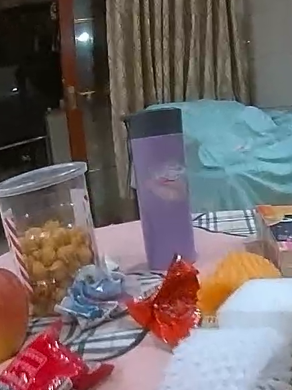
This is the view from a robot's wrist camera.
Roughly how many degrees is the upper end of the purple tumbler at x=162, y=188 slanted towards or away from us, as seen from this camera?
6° towards

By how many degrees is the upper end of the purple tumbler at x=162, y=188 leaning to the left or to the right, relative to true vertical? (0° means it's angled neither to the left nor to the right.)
2° left

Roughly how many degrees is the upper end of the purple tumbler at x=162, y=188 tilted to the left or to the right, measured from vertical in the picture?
7° left

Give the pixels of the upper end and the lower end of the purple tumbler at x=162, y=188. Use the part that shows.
x=153, y=108 and x=173, y=268

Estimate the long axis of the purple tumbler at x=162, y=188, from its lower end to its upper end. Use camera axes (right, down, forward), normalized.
(-0.15, -0.98, -0.11)

